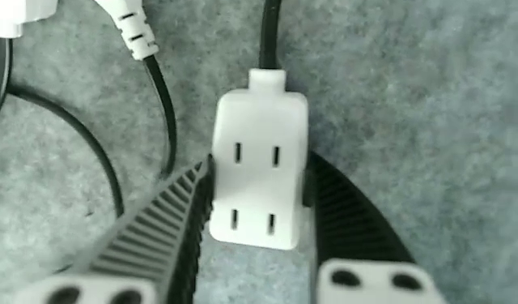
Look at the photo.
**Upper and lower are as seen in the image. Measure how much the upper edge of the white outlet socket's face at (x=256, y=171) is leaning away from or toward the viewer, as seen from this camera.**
Toward by 16 degrees

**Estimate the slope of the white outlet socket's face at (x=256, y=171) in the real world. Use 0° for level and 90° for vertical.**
9 degrees

